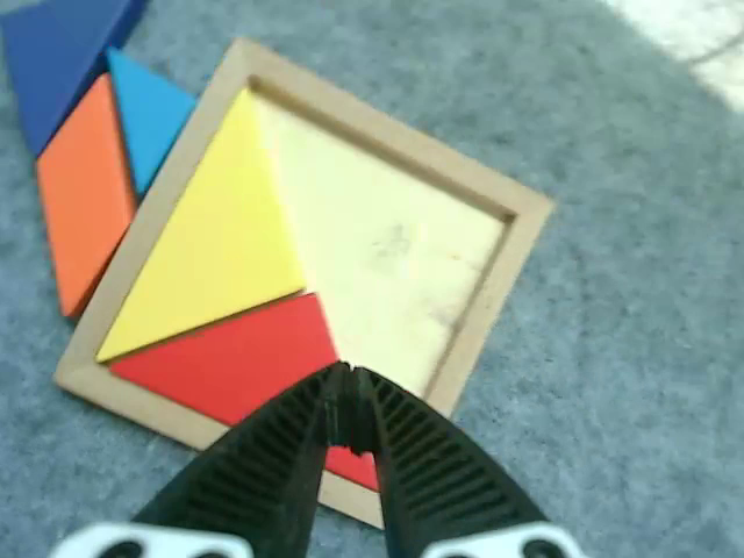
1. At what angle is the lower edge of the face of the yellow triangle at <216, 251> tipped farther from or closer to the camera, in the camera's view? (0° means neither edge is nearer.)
6 deg closer
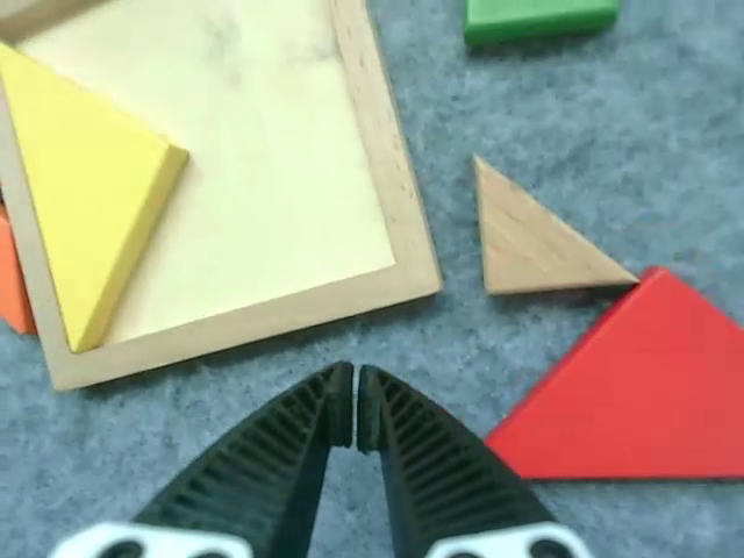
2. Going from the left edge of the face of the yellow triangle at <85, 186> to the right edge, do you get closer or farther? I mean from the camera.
closer
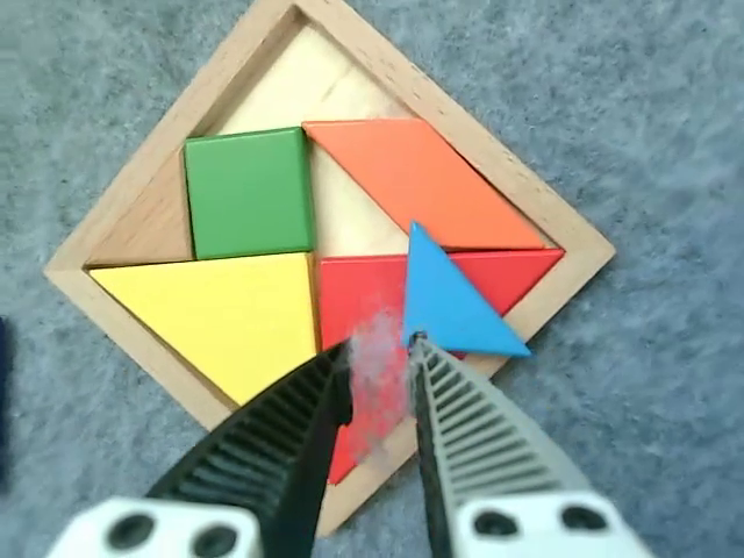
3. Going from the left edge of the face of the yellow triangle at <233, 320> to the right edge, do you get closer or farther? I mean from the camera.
closer
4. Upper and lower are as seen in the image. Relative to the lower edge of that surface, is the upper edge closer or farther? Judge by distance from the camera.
closer
